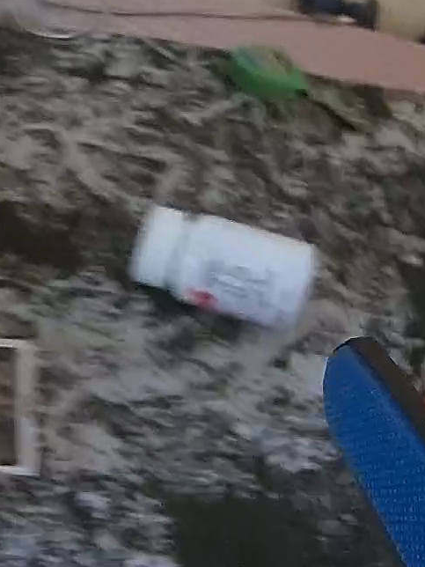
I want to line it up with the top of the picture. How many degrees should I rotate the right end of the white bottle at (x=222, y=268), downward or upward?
turn it 19° upward

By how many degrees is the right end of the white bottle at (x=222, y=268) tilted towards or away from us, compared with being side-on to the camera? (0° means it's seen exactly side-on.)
1° away from us

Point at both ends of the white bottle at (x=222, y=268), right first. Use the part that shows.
(x=310, y=297) and (x=135, y=238)

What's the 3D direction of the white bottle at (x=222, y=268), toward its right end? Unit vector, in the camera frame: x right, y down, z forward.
x=0.94, y=0.33, z=0.01

